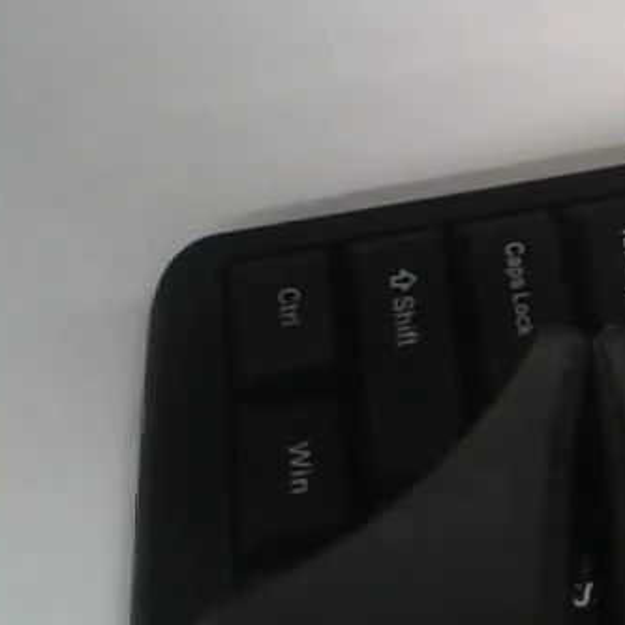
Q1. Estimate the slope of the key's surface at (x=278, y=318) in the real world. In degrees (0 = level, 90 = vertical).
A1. 7 degrees

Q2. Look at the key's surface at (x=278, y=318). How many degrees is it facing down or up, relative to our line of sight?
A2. 15 degrees up

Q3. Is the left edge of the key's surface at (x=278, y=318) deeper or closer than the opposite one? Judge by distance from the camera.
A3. deeper

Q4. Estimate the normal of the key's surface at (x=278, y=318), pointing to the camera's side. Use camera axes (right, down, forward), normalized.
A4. [-0.38, -0.25, -0.89]

